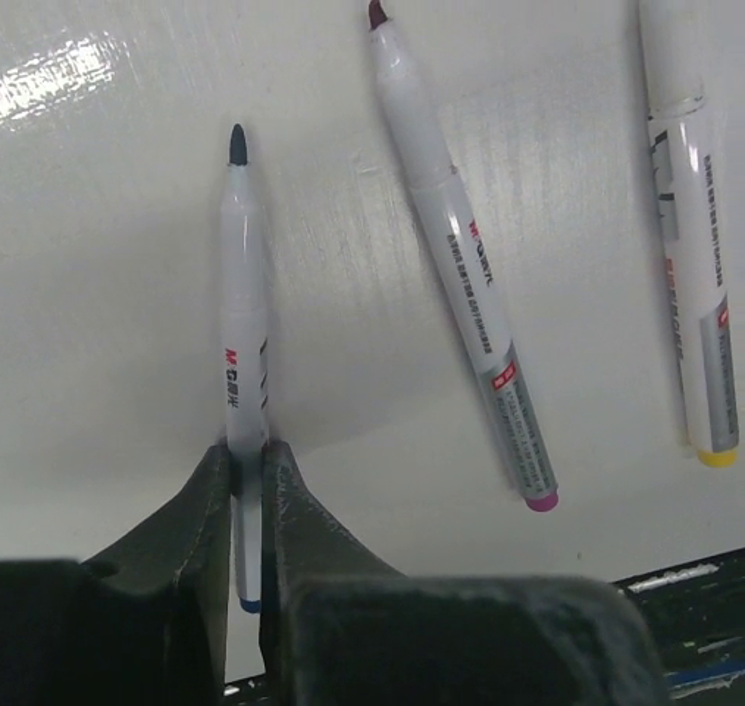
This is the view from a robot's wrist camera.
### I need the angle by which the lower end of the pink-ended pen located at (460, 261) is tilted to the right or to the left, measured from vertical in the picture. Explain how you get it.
Ends: lower (545, 511); upper (368, 2)
Result: Right by 19 degrees

